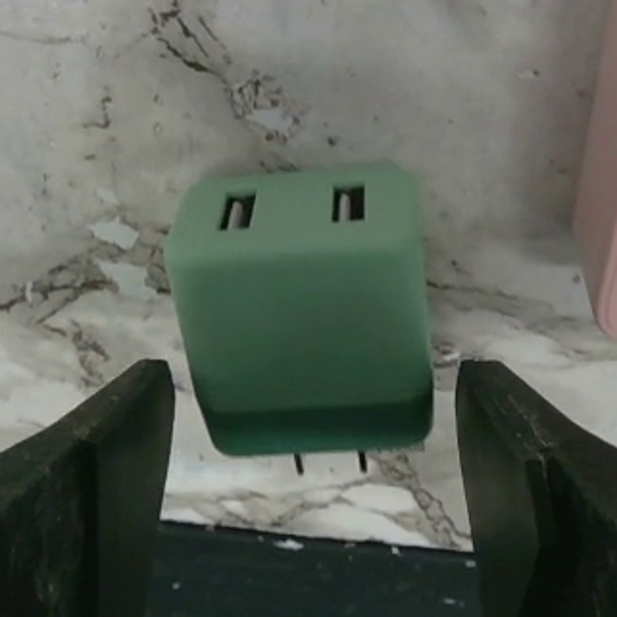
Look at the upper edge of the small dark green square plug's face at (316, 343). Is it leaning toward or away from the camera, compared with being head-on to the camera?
Toward.

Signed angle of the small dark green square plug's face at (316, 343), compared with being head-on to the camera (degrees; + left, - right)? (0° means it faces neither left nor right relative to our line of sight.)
3

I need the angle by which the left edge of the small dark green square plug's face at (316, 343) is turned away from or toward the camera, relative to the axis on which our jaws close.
Away by 1 deg.

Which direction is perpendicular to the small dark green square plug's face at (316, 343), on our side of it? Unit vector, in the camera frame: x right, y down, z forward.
[-0.05, 0.56, -0.83]

